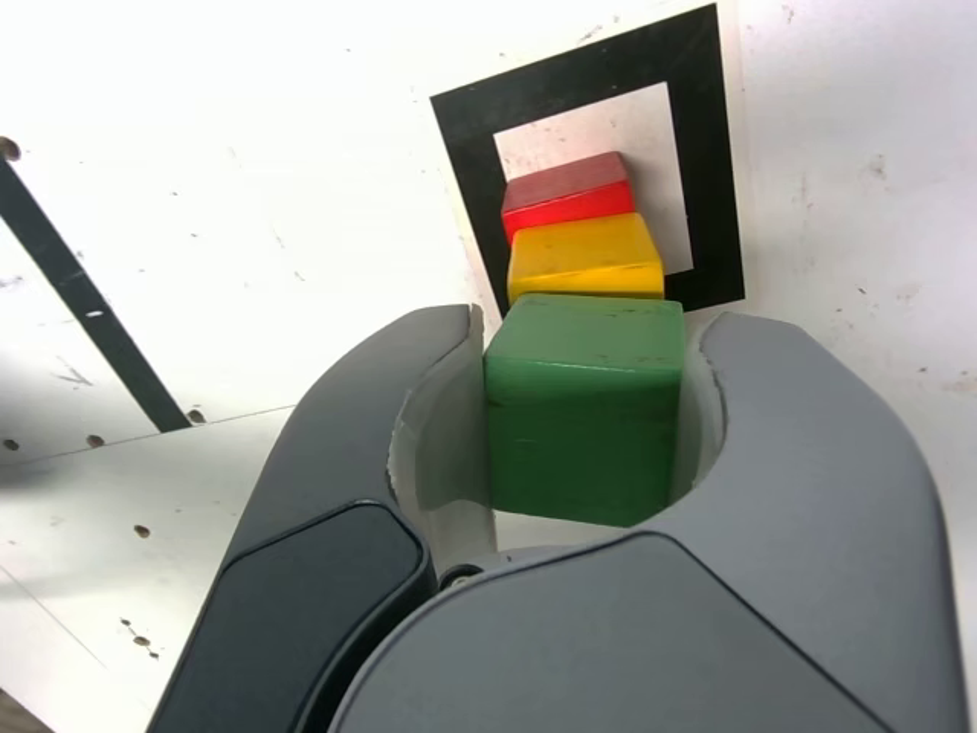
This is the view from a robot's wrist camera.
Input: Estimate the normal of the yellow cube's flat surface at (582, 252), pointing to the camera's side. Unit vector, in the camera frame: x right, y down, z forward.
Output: [-0.20, -0.81, -0.55]
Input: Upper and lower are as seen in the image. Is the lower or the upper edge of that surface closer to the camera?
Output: Lower.
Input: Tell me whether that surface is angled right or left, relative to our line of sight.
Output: Left.
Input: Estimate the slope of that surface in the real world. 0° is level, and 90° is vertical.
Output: 87°.
